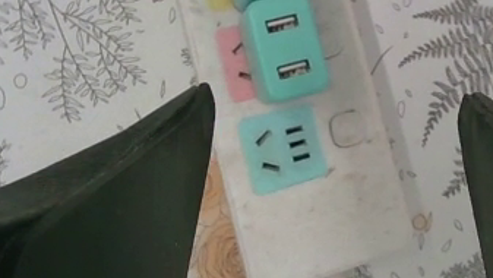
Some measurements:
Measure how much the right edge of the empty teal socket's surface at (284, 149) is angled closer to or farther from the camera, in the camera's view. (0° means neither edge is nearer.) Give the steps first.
Normal (right, down, forward): (0.05, 0.04, -1.00)
Result: farther by 7°
